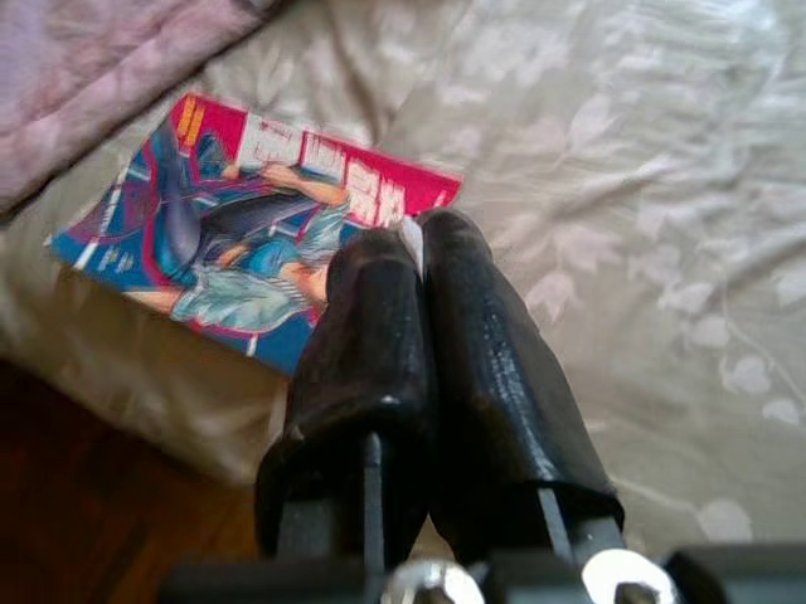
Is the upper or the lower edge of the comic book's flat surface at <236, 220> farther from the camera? Upper.
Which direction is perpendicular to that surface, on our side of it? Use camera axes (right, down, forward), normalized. [-0.06, -0.41, -0.91]
